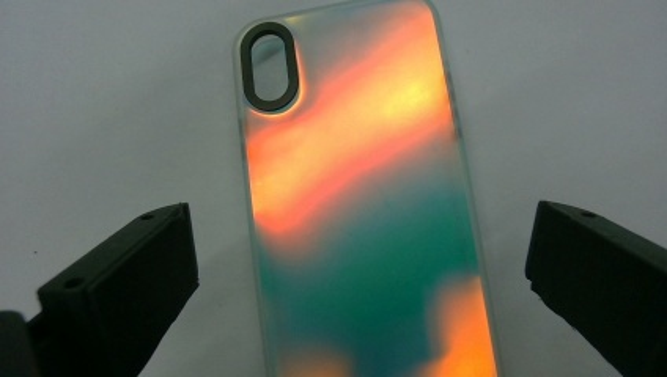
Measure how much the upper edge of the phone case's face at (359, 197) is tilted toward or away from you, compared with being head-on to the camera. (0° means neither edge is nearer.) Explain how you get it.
Normal (right, down, forward): (-0.06, -0.13, -0.99)
Result: Away by 6°
